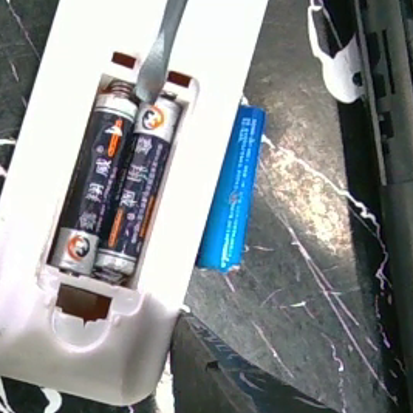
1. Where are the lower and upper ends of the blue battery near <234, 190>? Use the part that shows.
<216, 270> and <253, 107>
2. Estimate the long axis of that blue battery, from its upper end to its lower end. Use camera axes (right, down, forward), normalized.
[-0.21, 0.97, -0.11]
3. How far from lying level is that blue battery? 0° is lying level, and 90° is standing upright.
2 degrees
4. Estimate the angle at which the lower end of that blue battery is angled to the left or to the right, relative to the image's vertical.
13 degrees left
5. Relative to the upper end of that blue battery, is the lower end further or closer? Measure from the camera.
closer
